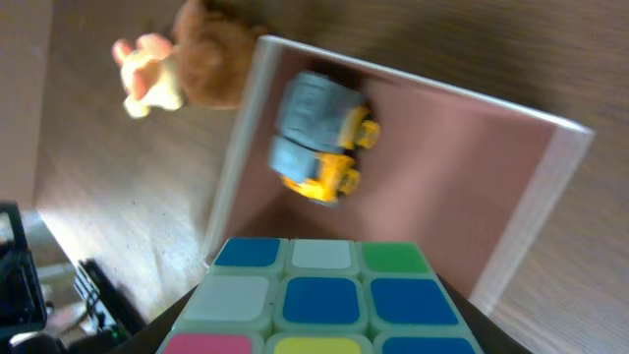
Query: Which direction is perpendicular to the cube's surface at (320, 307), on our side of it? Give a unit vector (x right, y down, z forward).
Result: [-0.03, -0.91, -0.42]
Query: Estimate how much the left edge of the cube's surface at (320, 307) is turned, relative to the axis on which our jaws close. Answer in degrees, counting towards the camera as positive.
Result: -2
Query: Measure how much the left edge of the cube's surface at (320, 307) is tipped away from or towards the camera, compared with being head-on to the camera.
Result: Away from the camera by 2°.
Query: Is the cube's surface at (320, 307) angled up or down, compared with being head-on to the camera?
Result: Up.
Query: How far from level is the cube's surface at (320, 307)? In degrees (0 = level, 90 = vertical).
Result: 70°.
